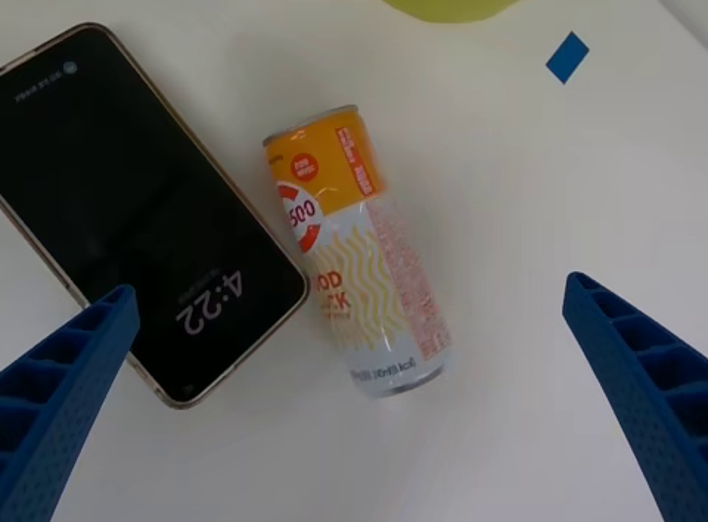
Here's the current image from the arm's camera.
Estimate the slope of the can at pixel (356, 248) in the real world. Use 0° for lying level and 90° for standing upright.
0 deg
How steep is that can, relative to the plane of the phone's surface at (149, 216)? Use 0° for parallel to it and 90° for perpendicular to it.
0 deg
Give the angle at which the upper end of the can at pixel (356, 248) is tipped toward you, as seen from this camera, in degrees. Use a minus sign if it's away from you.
6
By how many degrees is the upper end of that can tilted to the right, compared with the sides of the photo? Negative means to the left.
-22
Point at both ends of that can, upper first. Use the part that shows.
(305, 120) and (412, 387)
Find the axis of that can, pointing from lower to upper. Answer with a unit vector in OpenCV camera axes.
[-0.37, -0.92, -0.12]
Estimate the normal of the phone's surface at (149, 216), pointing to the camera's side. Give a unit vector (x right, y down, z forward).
[0.33, -0.01, -0.94]
